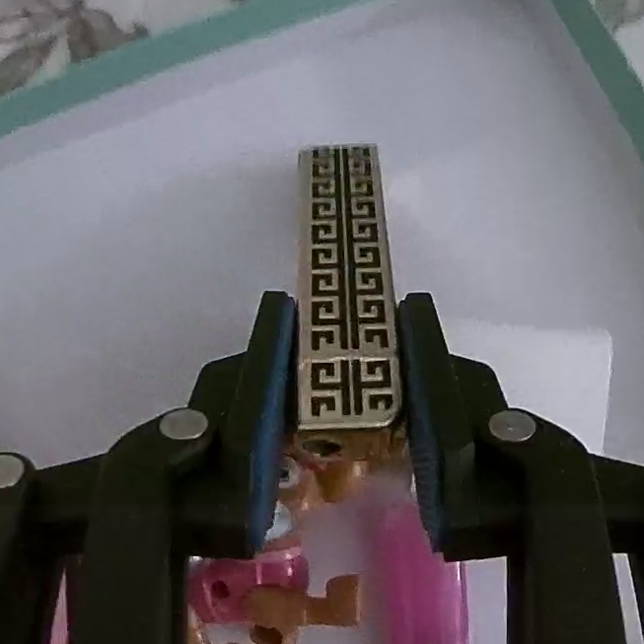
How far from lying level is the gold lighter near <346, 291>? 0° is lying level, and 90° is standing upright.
30°

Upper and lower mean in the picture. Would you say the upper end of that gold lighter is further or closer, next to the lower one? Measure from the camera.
further

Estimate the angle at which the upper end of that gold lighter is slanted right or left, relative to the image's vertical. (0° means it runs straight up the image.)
1° left

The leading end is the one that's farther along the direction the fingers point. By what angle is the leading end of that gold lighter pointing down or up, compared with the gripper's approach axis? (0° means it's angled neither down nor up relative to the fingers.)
22° up

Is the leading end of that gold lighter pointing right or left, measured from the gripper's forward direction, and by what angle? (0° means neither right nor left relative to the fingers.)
1° left

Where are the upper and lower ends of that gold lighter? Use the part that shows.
<343, 144> and <350, 437>

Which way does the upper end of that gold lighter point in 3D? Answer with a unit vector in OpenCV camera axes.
[0.01, -0.80, 0.60]

